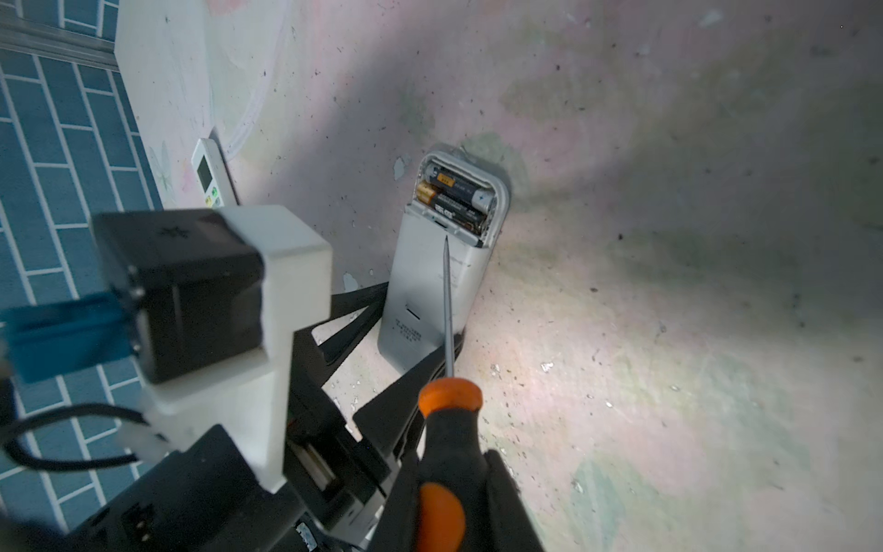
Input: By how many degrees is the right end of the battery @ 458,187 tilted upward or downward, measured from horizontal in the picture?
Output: downward by 29 deg
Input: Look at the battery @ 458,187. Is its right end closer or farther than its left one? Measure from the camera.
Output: closer
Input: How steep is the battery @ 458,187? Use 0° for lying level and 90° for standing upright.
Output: 4 deg
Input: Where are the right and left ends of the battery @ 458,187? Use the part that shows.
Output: 491,205 and 425,169
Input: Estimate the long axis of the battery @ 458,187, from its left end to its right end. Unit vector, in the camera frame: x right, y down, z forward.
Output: x=0.76, y=0.50, z=-0.41
